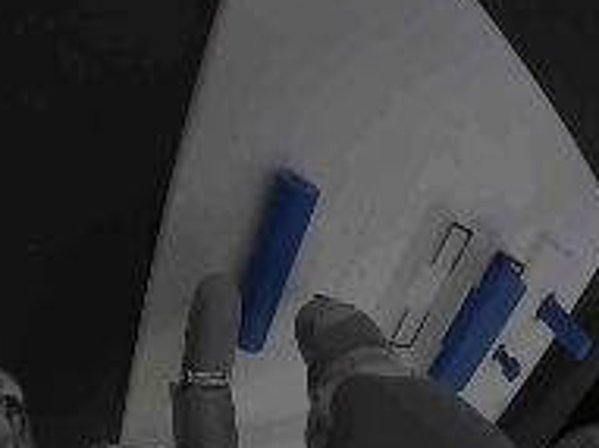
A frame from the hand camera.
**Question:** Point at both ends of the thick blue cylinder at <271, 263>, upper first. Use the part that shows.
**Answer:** <299, 176> and <244, 349>

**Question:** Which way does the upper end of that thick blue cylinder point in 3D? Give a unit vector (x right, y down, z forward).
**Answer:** [0.38, -0.90, -0.23]

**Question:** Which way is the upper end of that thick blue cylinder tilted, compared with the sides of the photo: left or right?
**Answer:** Right.

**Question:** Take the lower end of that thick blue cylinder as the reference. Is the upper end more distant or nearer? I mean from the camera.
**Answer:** Nearer.

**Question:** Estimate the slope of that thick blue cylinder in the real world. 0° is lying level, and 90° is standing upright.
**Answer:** 4°.

